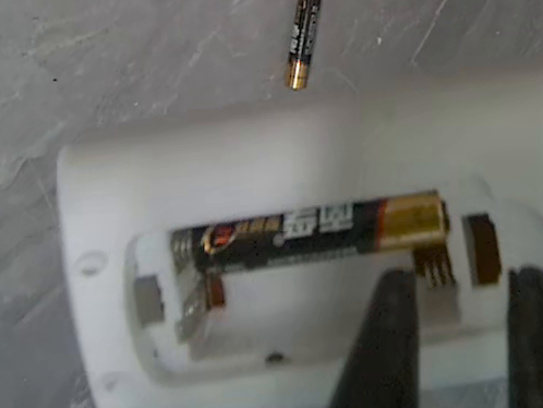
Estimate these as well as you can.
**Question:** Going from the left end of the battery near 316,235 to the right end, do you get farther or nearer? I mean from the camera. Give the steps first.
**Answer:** Ends: right 448,214; left 173,257
Axis, left to right (right, down, forward): [0.93, -0.09, -0.35]
Result: nearer

